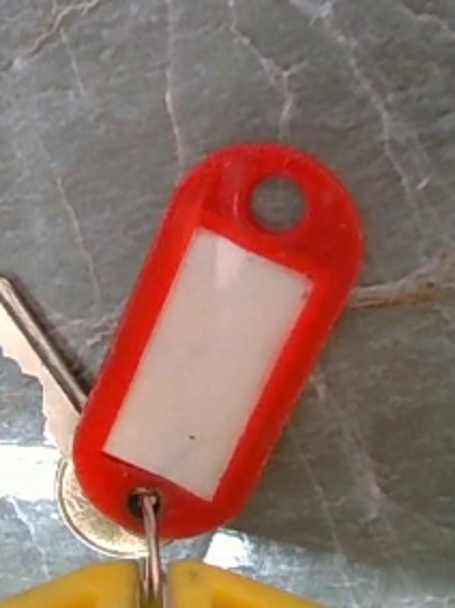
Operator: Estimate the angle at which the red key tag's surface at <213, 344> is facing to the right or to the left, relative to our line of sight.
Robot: 7° left
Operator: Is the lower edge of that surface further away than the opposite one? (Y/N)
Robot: Y
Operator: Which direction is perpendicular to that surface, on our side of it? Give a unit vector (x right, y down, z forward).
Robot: x=-0.11, y=0.20, z=-0.97
